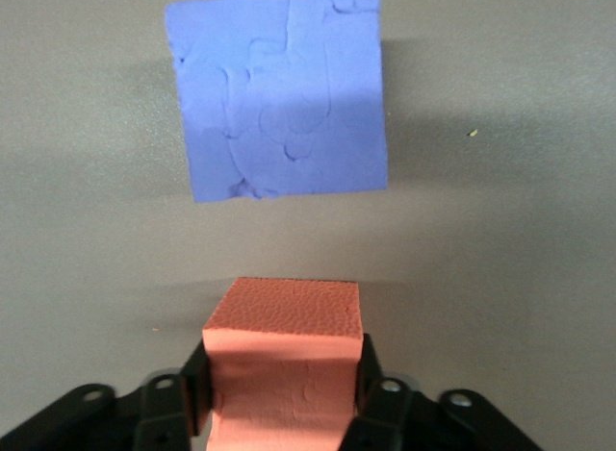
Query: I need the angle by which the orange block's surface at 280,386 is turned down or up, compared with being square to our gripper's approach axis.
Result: 8° down.
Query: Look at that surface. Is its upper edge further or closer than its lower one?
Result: Closer.
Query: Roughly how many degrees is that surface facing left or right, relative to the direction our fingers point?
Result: 1° left.
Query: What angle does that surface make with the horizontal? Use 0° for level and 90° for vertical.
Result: 0°.
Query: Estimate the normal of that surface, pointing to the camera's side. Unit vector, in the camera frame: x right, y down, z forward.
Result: [-0.03, 0.23, -0.97]
